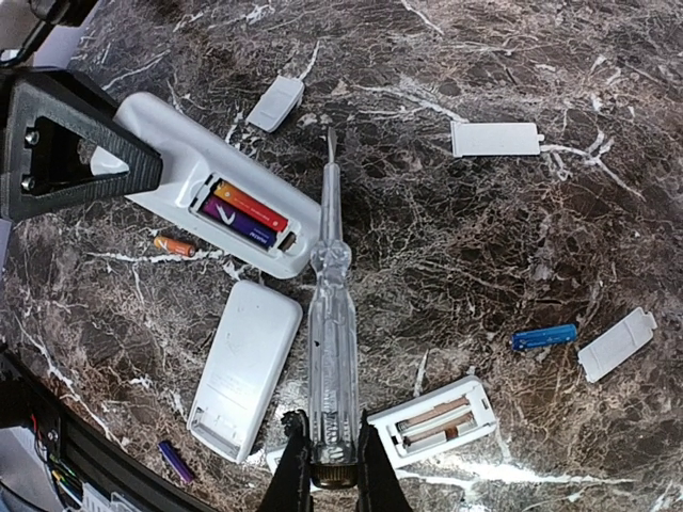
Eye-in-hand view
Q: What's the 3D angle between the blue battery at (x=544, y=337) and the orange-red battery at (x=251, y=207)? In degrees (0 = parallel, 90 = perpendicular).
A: 60°
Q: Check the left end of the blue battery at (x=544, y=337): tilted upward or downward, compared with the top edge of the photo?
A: down
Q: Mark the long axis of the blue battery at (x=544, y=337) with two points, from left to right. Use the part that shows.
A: (x=512, y=342) and (x=576, y=332)
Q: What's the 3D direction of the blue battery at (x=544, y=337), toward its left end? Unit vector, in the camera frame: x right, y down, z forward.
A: x=-0.95, y=0.14, z=0.27
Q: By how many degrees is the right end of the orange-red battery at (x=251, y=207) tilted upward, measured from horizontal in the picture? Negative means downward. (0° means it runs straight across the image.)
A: -31
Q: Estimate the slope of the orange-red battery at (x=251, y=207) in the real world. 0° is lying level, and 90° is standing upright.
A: 48°
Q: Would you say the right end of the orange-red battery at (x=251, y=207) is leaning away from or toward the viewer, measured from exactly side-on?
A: away
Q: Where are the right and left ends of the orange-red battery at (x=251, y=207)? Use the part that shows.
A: (x=285, y=228) and (x=217, y=186)
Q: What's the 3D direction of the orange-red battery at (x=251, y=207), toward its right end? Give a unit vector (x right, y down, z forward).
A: x=0.74, y=0.46, z=0.50
